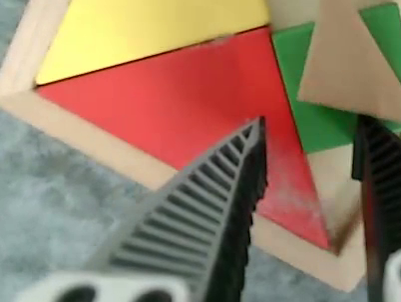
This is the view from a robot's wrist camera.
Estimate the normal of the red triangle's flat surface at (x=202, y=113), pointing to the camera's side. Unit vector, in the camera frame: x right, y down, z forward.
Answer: (-0.26, 0.39, -0.88)
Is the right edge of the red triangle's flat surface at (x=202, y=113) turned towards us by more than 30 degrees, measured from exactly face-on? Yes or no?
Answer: no
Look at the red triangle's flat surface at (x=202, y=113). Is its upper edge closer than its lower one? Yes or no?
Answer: yes
